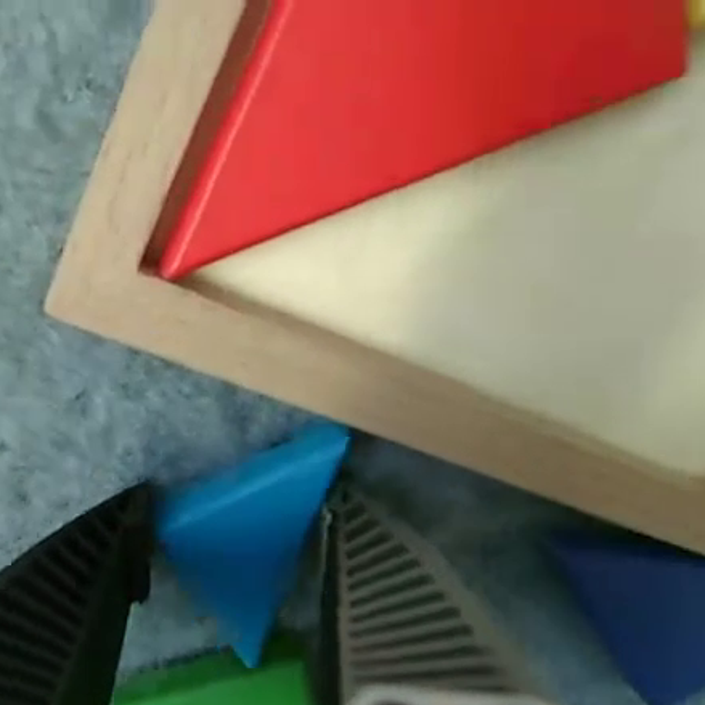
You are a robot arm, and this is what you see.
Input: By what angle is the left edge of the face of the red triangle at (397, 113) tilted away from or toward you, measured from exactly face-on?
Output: 16 degrees toward me.
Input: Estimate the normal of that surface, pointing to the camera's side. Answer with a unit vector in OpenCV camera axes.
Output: (0.23, 0.35, -0.91)
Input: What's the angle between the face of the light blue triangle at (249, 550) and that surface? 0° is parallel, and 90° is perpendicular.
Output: 2 degrees.
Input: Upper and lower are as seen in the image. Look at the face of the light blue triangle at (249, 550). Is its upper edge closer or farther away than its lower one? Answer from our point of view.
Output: Closer.
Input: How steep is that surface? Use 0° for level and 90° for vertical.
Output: 1 degree.
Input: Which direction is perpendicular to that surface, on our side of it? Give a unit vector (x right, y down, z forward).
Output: (0.21, 0.38, -0.90)
